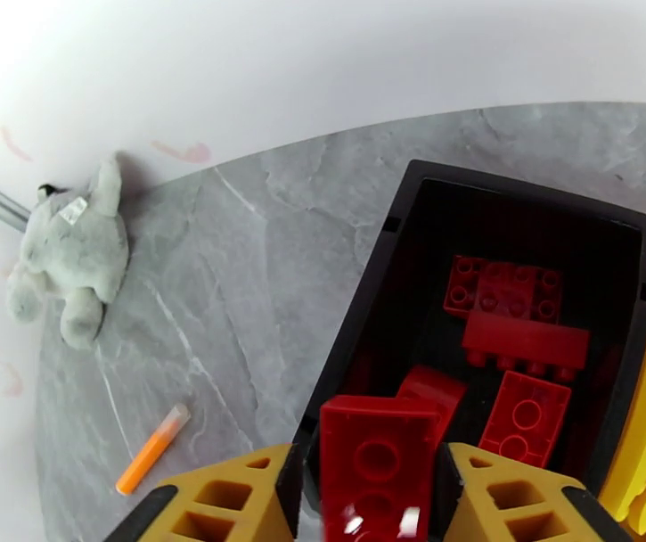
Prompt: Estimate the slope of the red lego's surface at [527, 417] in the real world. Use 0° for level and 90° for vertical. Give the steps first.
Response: Normal (right, down, forward): x=-0.43, y=-0.25, z=-0.87
Up: x=-0.44, y=-0.35, z=-0.83
Result: 6°.

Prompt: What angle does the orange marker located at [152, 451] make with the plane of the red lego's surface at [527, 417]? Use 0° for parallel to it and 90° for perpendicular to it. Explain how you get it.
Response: Ends: lower [119, 493]; upper [186, 407]
Axis, upper to lower (right, down, forward): x=-0.67, y=0.74, z=0.02
Other normal: x=-0.43, y=-0.25, z=-0.87
Result: 5°.

